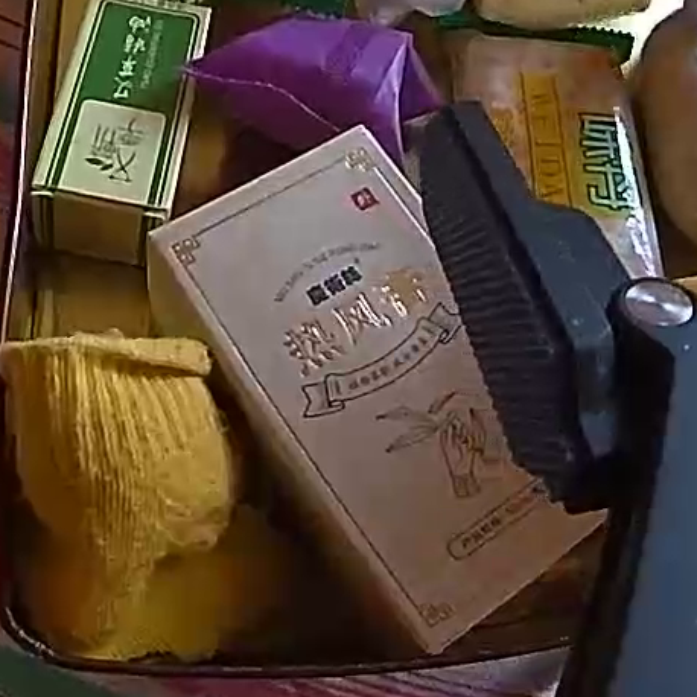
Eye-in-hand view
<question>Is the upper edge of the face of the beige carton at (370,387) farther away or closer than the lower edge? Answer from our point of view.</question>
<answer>Farther away.</answer>
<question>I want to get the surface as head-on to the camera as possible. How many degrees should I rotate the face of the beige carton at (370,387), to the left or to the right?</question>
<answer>Turn it left by 13°.</answer>
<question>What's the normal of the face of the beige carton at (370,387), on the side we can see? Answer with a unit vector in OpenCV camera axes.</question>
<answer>x=0.20, y=-0.28, z=-0.94</answer>
